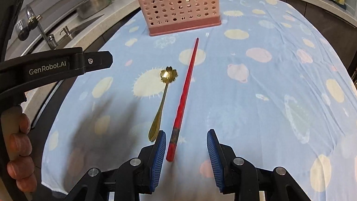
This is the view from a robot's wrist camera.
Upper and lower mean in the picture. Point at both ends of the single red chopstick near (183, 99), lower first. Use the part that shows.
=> (169, 161) and (197, 38)
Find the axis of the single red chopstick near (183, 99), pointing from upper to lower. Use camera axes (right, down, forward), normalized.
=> (-0.21, 0.80, -0.56)
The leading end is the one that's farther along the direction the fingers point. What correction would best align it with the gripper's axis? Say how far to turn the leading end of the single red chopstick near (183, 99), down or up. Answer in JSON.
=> {"turn": "down", "degrees": 39}
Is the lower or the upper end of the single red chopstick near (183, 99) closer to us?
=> lower
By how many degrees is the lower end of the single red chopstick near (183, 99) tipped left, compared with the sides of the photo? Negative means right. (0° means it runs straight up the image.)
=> 13
